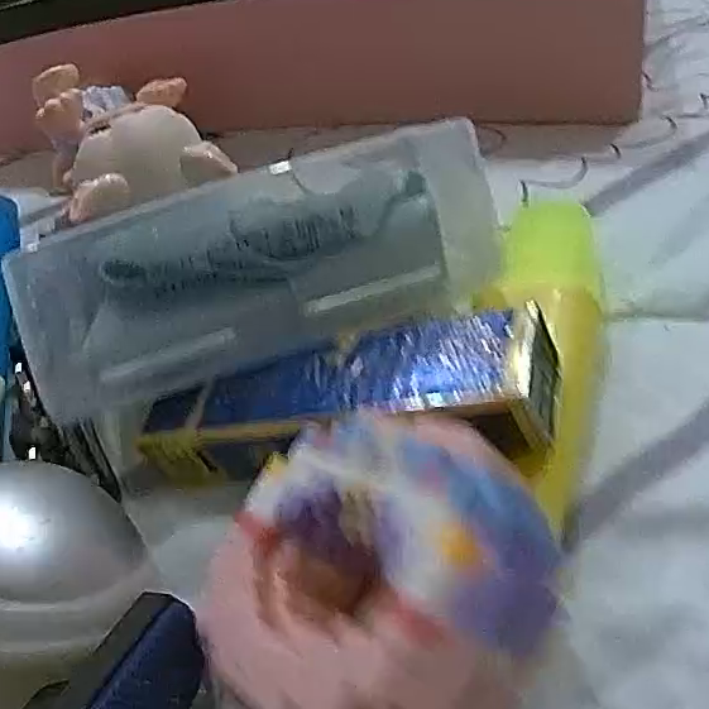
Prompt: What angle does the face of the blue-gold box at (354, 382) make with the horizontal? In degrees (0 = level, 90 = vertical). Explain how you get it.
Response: Normal (right, down, forward): [-0.41, -0.64, -0.65]
Up: [-0.17, -0.71, -0.68]
Result: 14°

